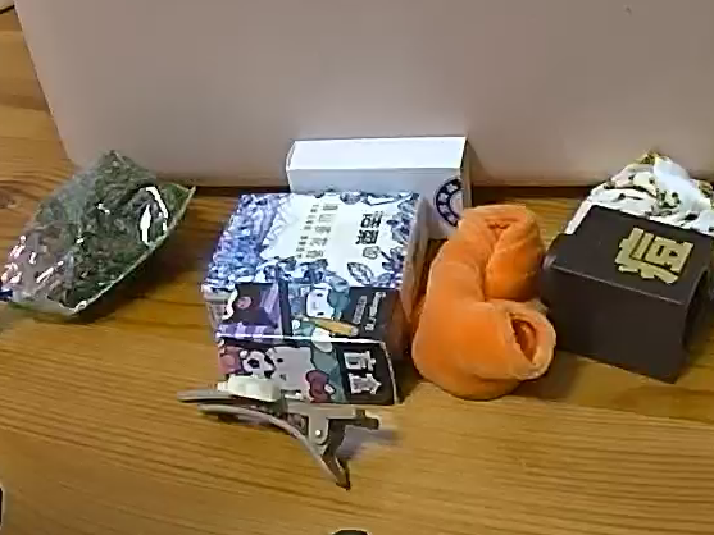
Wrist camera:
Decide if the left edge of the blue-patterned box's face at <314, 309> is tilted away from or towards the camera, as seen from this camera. Away.
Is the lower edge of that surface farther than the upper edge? No.
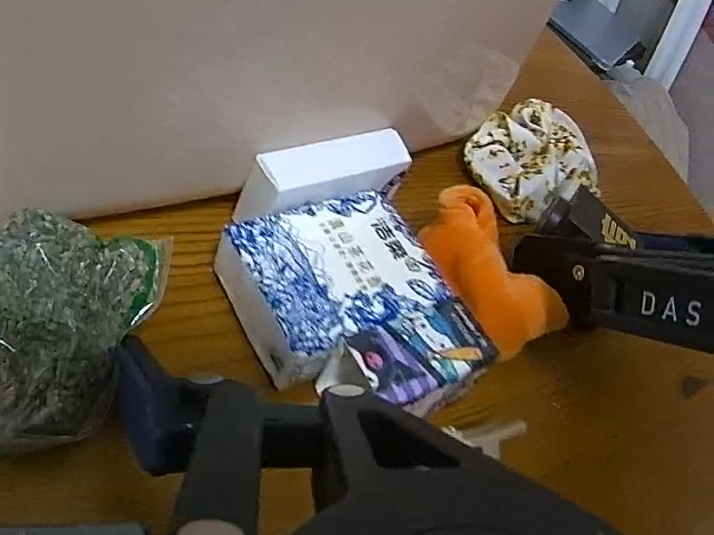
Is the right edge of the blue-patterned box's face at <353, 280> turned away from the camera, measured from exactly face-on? Yes.
